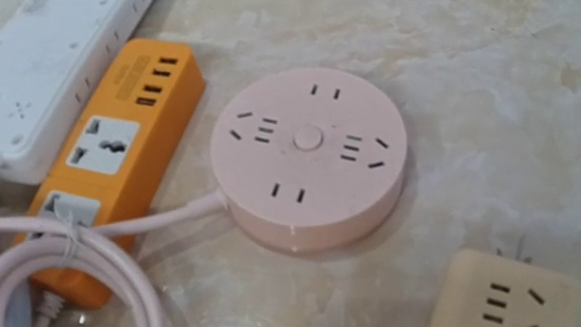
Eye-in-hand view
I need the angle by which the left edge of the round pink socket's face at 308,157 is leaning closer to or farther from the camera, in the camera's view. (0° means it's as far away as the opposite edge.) 4° farther
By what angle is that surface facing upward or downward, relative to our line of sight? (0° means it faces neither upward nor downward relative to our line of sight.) 34° up
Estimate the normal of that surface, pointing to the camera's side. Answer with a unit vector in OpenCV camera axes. x=-0.08, y=-0.54, z=-0.84
